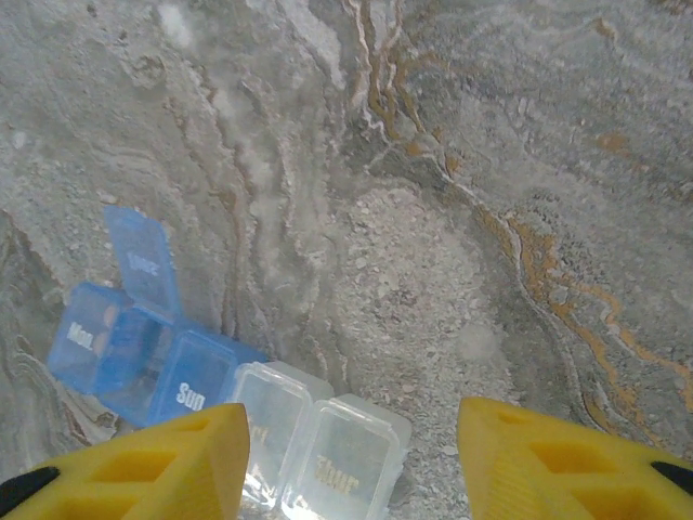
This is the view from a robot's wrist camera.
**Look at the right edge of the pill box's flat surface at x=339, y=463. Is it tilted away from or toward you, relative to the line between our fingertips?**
Toward me

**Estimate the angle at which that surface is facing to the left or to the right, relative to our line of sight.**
23 deg to the left

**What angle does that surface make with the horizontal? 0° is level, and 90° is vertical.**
1 deg

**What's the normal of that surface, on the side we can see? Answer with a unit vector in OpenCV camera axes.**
[-0.36, -0.12, -0.92]

